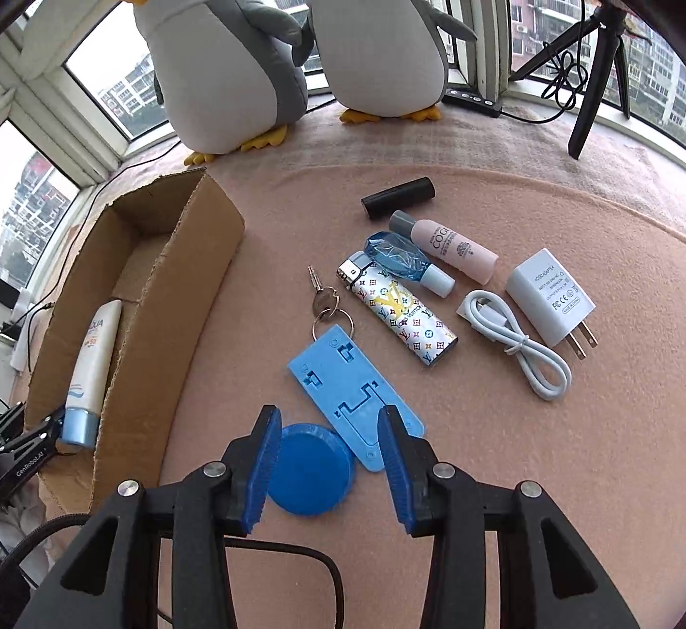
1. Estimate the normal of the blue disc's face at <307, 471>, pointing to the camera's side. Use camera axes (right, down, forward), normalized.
[-0.14, -0.32, -0.94]
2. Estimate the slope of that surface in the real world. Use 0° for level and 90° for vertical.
8°
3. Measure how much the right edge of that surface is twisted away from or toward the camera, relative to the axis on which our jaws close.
11° toward the camera
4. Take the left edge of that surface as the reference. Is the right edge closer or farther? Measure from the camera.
closer
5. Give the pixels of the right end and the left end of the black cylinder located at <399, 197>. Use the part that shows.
<432, 184> and <365, 211>
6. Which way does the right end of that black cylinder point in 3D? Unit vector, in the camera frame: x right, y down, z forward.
[0.91, -0.40, -0.11]
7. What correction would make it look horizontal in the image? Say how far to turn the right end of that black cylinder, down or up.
turn it 22° down
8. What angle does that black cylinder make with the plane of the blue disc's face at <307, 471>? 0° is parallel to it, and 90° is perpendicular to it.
6°
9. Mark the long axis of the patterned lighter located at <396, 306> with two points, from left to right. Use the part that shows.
<347, 258> and <444, 355>
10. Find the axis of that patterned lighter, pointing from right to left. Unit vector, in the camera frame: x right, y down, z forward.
[-0.59, -0.66, 0.46]
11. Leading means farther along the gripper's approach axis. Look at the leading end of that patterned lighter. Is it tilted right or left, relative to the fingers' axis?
left
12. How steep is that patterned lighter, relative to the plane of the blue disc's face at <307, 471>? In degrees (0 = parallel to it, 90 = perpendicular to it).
8°
